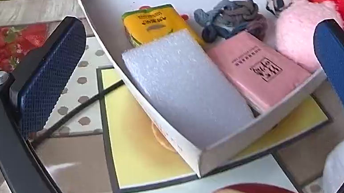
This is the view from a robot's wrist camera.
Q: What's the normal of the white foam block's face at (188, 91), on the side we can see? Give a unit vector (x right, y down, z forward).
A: (0.10, -0.31, -0.95)
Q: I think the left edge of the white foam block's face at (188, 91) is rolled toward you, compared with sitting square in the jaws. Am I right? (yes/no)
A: Yes.
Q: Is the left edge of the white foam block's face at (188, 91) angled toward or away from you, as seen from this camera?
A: Toward me.
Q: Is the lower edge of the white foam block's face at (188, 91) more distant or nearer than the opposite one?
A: Nearer.
